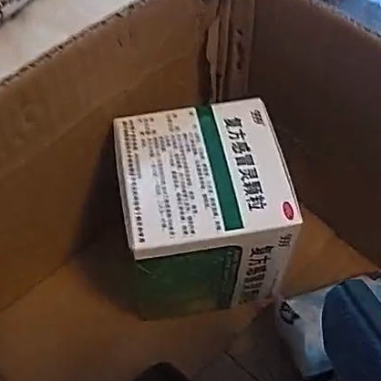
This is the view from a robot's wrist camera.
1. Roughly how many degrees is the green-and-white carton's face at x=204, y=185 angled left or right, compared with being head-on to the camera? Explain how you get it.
Normal (right, down, forward): x=0.02, y=-0.54, z=-0.84
Result: 3 deg right
